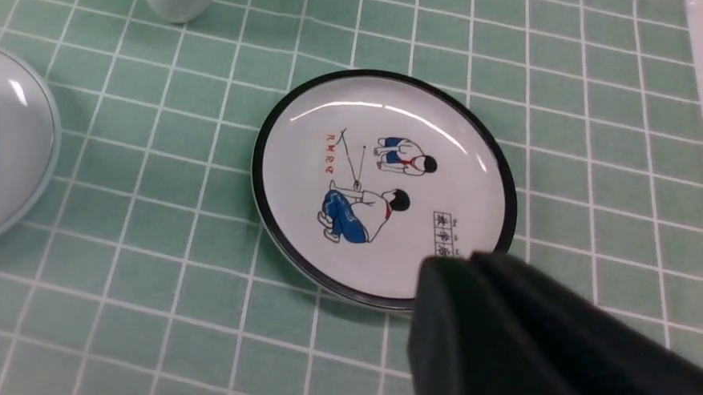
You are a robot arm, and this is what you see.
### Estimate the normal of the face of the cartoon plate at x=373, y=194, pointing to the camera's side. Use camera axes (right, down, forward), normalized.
(0.23, -0.39, -0.89)

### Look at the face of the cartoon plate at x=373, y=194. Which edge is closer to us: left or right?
left

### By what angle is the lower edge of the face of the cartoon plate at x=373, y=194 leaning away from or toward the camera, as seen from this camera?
toward by 24 deg

